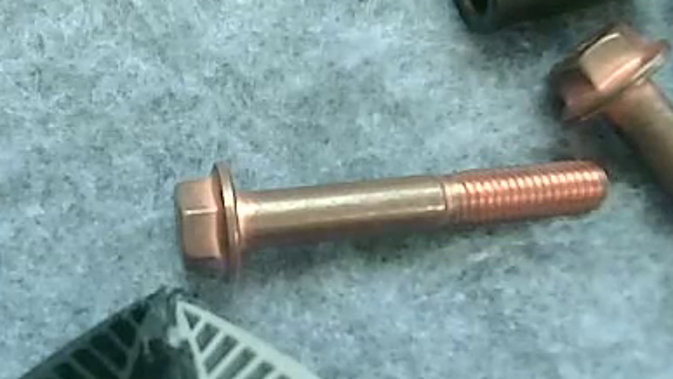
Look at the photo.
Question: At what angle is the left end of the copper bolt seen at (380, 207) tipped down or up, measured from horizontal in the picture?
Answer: 5° down

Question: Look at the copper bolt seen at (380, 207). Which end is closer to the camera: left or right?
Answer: the left end

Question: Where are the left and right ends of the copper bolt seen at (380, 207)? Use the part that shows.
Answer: (177, 225) and (608, 186)

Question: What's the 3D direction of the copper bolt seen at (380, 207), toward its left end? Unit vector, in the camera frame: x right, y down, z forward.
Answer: [-0.96, 0.08, -0.27]

